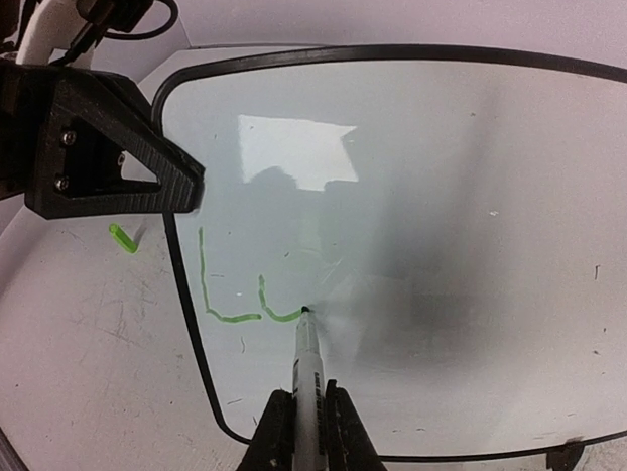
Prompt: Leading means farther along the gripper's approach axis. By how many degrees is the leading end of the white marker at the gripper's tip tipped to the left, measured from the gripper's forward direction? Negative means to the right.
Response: 1

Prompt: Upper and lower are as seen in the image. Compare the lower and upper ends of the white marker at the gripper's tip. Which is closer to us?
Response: the lower end

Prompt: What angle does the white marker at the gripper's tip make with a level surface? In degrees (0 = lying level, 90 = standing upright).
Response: 42°

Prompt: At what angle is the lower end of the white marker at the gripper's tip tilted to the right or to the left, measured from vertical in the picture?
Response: to the right by 2°

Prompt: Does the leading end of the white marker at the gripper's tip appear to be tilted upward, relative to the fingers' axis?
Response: no

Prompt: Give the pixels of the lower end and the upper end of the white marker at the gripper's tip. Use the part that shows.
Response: [311, 470] and [306, 307]

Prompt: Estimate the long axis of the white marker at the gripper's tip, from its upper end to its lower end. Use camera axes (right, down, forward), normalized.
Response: [0.03, 0.22, -0.97]

